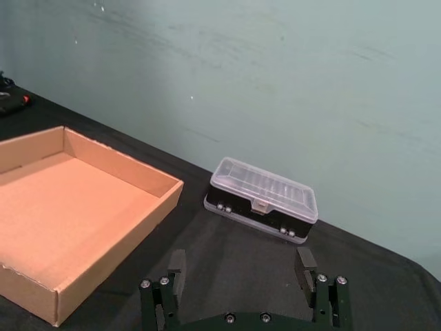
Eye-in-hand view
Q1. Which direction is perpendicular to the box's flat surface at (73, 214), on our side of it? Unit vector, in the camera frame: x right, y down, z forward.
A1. x=0.30, y=-0.85, z=-0.43

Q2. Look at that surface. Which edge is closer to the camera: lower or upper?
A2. Lower

